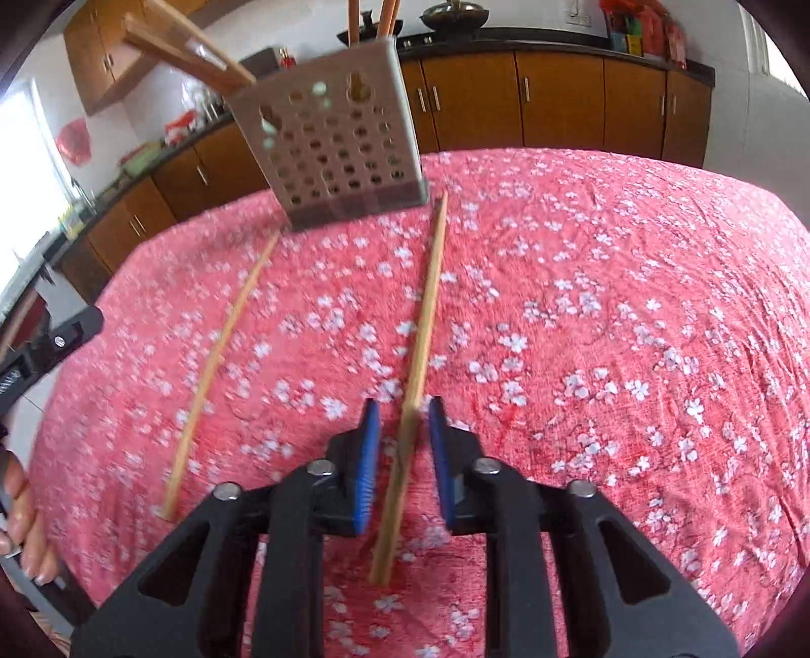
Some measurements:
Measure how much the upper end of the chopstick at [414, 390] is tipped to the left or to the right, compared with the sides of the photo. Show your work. Ends: upper [446, 191]; lower [378, 585]
Result: To the right by 10°
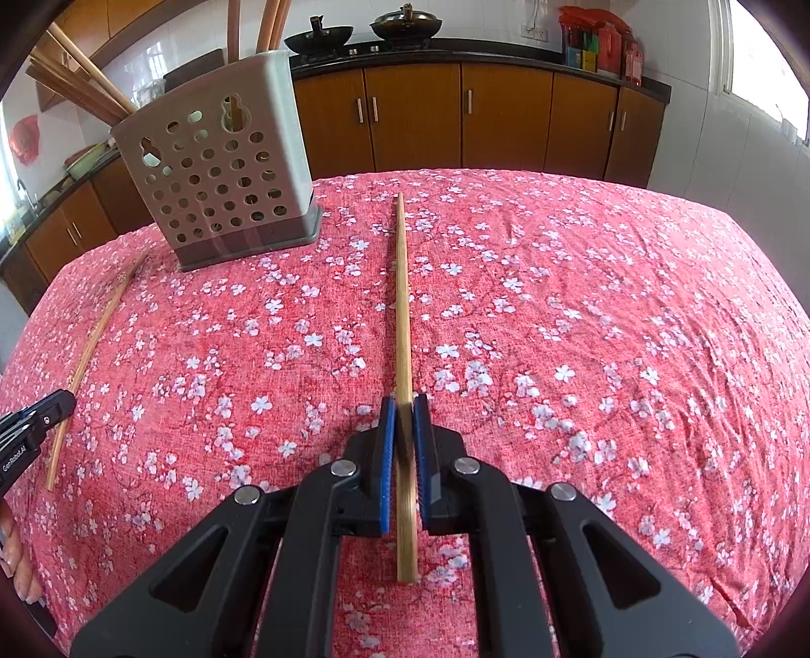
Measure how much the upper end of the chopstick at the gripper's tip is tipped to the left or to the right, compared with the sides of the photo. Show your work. Ends: upper [400, 193]; lower [408, 582]
Result: To the left by 1°
